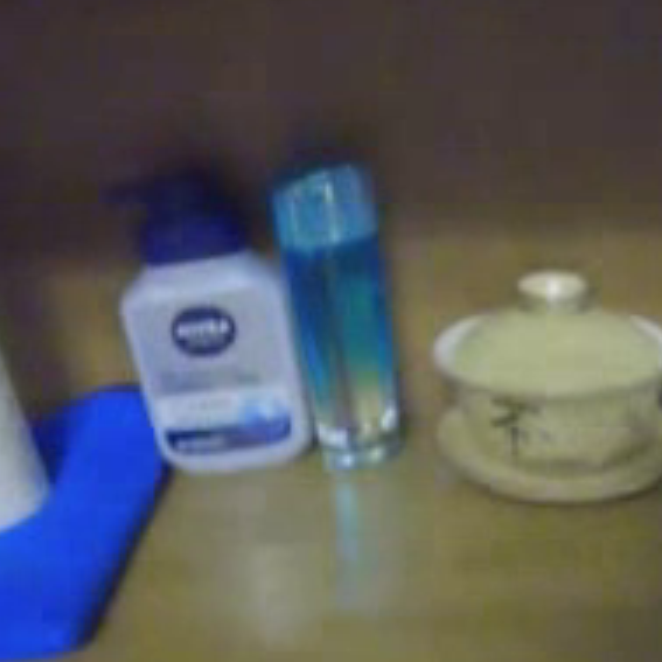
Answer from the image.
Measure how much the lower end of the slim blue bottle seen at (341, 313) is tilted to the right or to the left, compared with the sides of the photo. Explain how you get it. Ends: lower (372, 468); upper (310, 162)
Result: 12° right
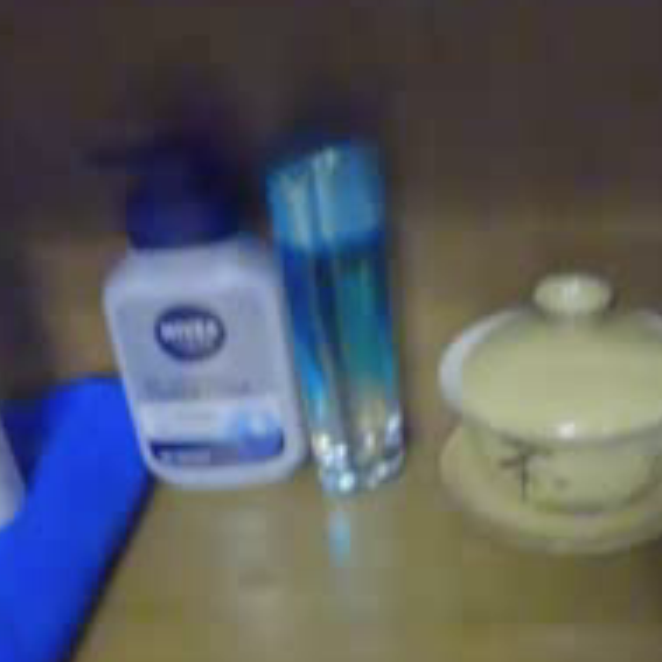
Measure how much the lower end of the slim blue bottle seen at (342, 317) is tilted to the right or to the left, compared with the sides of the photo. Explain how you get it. Ends: lower (366, 491); upper (319, 143)
Result: 8° right
